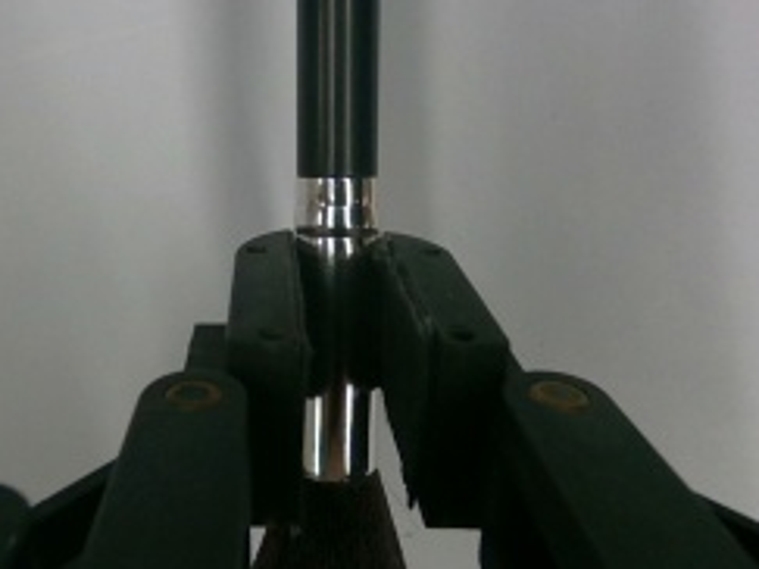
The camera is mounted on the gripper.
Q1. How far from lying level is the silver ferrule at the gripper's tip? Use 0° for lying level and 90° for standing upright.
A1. 17 deg

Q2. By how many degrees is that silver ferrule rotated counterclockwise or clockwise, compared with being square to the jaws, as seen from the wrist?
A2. 2 deg counterclockwise

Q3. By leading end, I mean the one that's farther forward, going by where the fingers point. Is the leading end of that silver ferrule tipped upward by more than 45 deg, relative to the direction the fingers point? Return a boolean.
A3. True

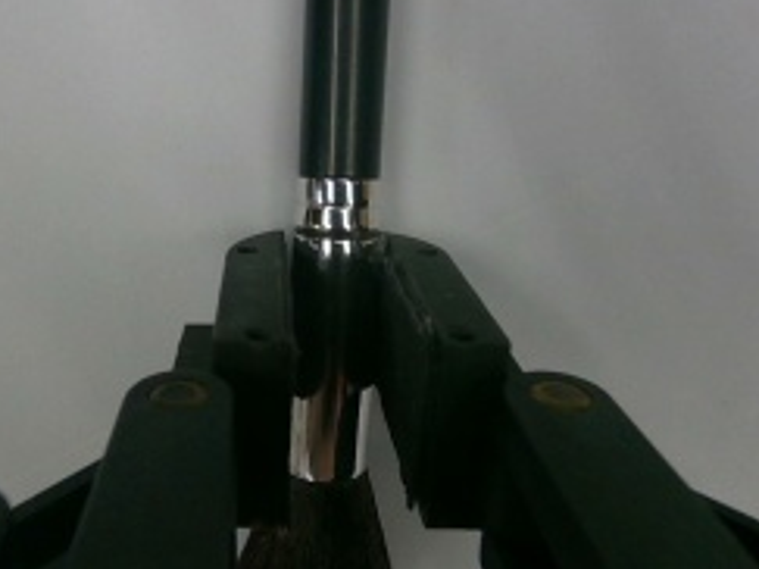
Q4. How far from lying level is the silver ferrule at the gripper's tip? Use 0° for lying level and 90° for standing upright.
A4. 2 deg

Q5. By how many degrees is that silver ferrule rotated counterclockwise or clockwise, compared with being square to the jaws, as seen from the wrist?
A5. 0 deg

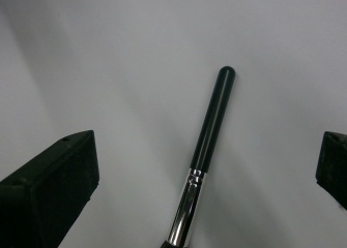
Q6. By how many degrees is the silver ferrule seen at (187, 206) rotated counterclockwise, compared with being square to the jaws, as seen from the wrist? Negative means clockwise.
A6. -16

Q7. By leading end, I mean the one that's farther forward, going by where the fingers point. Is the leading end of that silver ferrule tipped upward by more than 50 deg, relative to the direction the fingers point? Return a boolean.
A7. True

